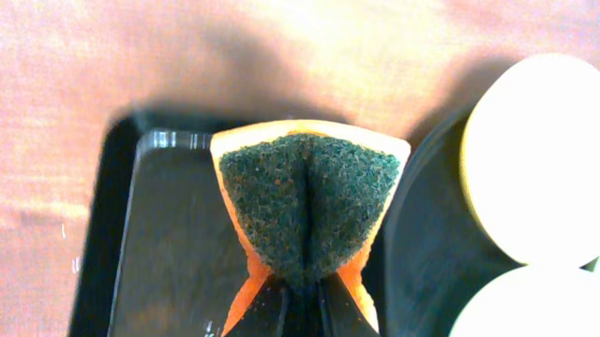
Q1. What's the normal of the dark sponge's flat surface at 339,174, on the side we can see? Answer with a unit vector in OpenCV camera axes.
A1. [0.06, 0.02, -1.00]

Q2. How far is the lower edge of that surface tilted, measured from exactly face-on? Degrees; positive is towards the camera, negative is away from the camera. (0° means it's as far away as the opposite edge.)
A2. -2

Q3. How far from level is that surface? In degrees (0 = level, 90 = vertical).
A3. 17 degrees

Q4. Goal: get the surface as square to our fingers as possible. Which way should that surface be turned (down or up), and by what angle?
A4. turn it 25 degrees down

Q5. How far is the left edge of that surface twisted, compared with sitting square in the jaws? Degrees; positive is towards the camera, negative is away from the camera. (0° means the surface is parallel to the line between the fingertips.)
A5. 4

